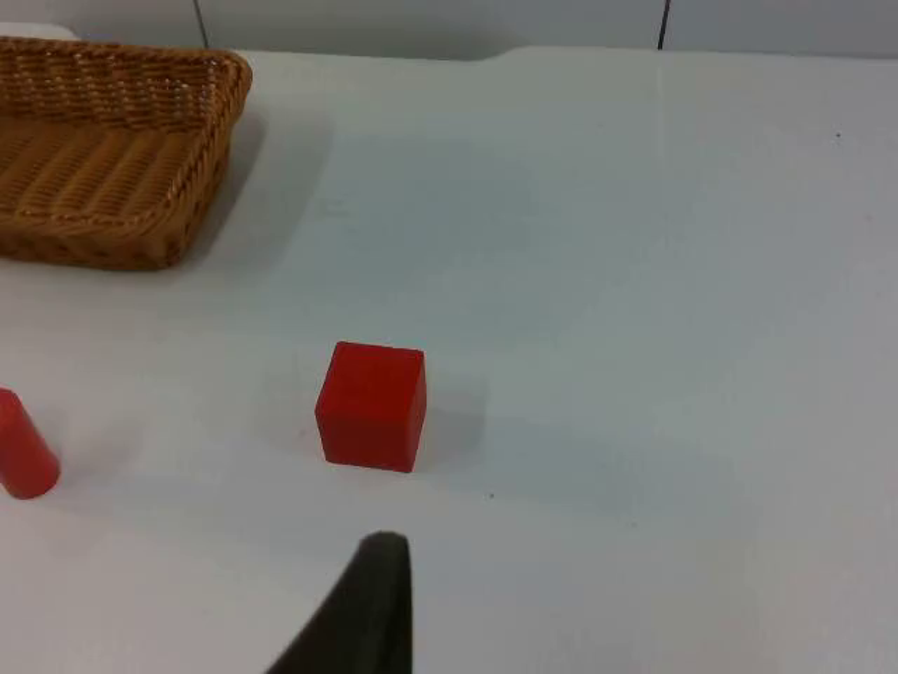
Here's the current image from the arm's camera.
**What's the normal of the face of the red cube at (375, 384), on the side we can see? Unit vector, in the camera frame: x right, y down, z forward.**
(-0.05, -0.67, -0.74)

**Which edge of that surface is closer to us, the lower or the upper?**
the lower edge

